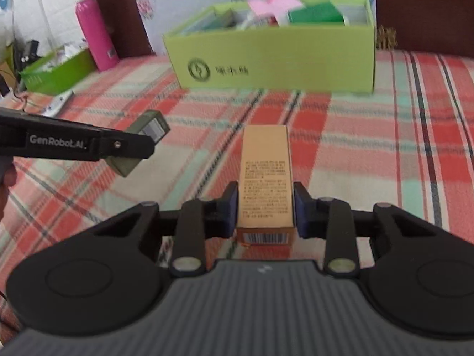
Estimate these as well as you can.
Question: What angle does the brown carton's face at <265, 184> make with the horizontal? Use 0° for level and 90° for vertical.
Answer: 9 degrees

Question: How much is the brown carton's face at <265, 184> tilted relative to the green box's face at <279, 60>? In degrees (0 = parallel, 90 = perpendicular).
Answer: 87 degrees

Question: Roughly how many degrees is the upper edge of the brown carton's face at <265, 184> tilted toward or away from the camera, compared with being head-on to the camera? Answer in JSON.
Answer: {"direction": "away", "degrees": 32}

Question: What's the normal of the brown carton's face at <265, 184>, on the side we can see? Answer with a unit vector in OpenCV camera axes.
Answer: (-0.13, -0.55, -0.82)

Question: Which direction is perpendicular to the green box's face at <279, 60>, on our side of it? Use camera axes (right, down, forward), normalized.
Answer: (-0.36, 0.77, -0.52)

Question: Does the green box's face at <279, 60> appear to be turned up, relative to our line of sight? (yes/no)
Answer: no

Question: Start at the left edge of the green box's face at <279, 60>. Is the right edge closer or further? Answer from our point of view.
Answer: closer

